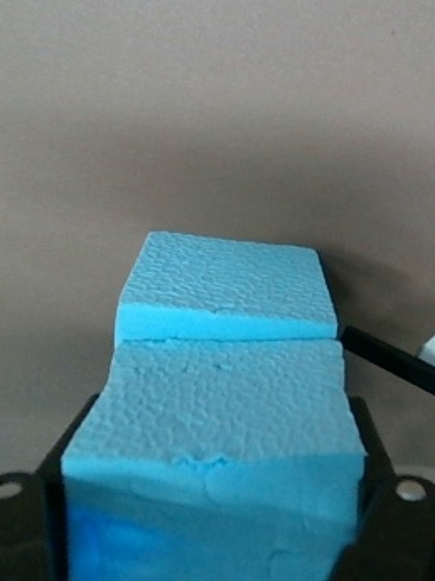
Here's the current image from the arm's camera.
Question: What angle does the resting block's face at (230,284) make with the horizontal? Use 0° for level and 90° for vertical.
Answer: 89°

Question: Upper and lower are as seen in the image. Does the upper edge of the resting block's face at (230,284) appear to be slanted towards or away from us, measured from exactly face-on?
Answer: Away from us

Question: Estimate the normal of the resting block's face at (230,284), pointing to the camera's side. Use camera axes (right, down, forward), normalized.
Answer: [0.10, -0.91, -0.39]

